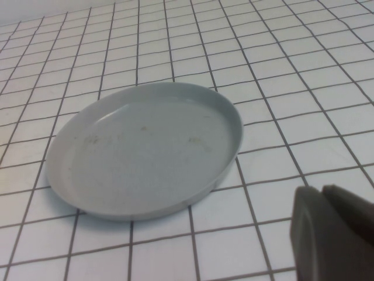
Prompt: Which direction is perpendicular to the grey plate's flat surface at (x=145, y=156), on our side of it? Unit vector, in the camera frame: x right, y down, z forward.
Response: x=-0.18, y=-0.75, z=-0.63

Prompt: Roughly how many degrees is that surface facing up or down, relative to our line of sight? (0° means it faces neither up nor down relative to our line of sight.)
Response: up by 49°

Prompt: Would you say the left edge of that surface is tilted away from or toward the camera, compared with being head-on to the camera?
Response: away

